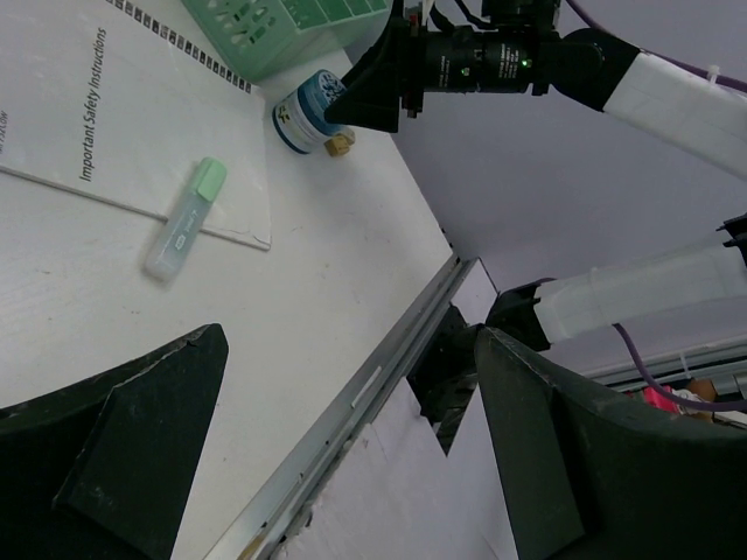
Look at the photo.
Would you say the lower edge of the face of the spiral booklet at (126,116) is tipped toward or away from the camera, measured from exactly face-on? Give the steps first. Normal (right, down, forward): x=0.80, y=-0.27, z=-0.54
Result: toward
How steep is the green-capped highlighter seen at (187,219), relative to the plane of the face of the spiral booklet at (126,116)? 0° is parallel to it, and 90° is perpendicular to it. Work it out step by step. Ends: lower (157,278); upper (216,160)
Axis, upper to lower (right, down, forward): x=-0.15, y=0.82, z=-0.55
Other normal: x=0.80, y=-0.27, z=-0.54
Result: 3°
